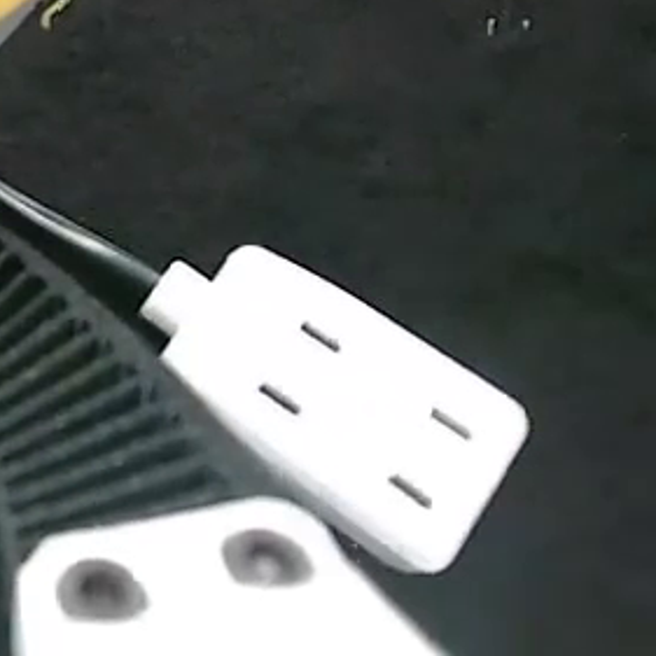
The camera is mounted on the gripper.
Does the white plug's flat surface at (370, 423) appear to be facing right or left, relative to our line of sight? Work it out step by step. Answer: Normal (right, down, forward): x=0.21, y=-0.25, z=-0.95
Result: right
